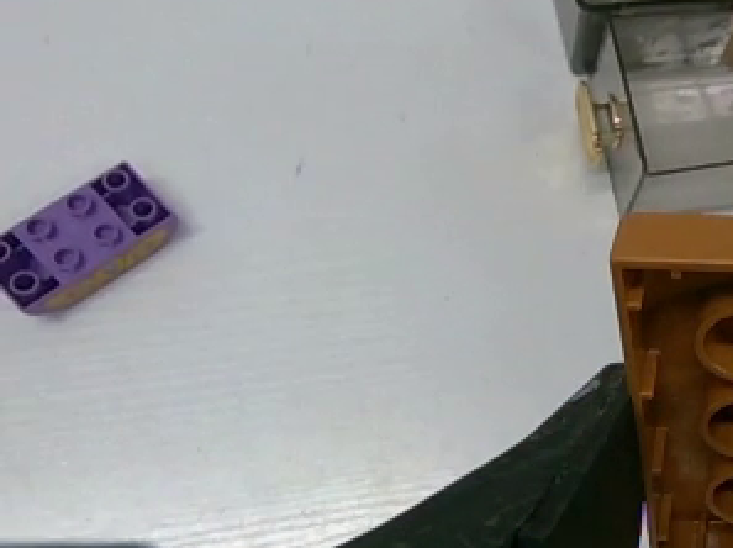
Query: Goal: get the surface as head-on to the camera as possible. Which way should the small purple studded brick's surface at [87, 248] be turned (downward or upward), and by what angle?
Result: turn it down by 18 degrees
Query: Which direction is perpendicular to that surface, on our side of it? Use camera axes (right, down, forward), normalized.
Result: [-0.05, -0.28, -0.96]
